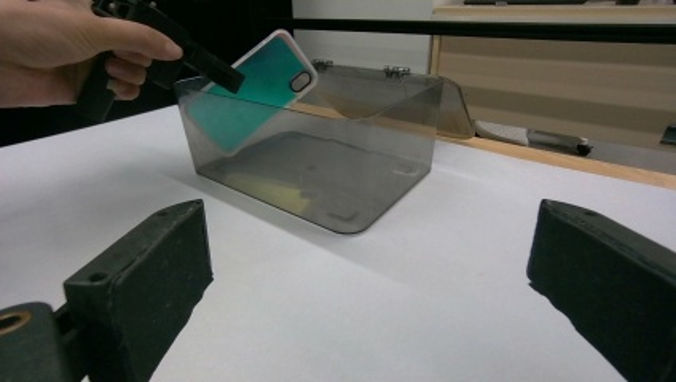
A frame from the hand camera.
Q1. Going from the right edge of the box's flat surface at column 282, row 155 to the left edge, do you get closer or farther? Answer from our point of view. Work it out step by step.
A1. Normal (right, down, forward): [-0.58, 0.42, -0.70]
Result: Farther

